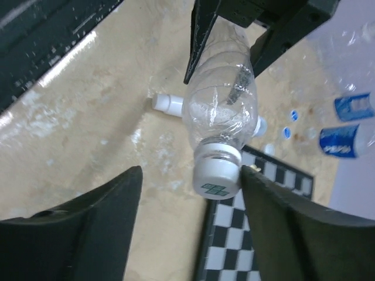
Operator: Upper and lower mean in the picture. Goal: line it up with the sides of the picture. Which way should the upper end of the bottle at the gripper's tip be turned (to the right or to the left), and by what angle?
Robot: Turn it 5 degrees to the left.
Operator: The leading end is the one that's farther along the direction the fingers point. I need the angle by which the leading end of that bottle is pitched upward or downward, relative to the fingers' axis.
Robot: 9 degrees upward.
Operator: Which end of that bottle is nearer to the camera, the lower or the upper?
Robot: The lower end.
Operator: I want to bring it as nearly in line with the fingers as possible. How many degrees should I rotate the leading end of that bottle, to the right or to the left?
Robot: Turn it 7 degrees to the left.
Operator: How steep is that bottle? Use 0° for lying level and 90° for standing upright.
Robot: 16 degrees.
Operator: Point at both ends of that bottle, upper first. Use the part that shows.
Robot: x=228, y=17 and x=213, y=199
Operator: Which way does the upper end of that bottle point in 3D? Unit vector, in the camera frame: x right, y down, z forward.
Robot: (0.14, -0.85, 0.51)
